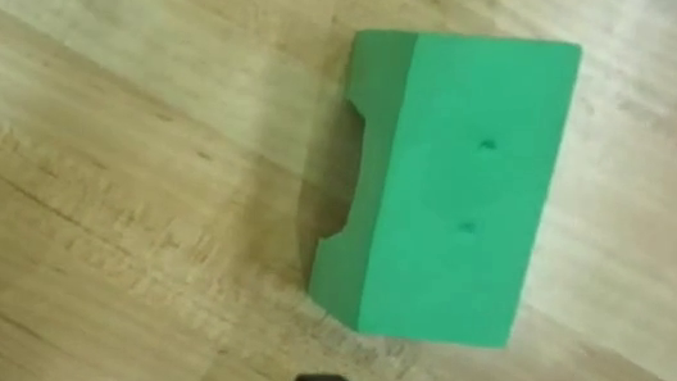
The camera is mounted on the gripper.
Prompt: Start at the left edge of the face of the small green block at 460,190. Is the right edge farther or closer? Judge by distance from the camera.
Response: Farther

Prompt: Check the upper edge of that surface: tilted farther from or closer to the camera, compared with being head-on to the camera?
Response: Closer to the camera

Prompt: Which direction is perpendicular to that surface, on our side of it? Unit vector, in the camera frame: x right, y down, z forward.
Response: x=0.30, y=0.18, z=-0.94

